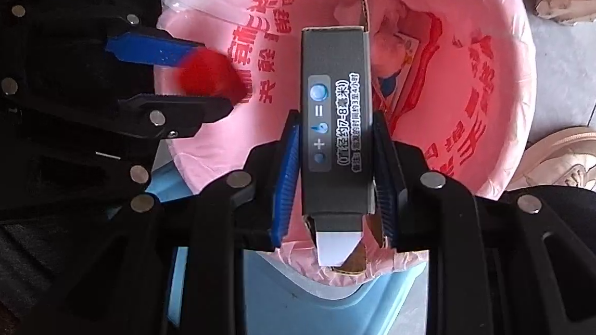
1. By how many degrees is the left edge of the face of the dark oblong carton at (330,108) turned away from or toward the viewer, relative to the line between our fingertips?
1° away from the viewer
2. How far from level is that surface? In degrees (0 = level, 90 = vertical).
22°
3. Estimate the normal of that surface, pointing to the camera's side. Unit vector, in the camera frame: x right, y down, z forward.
x=-0.14, y=0.10, z=-0.99
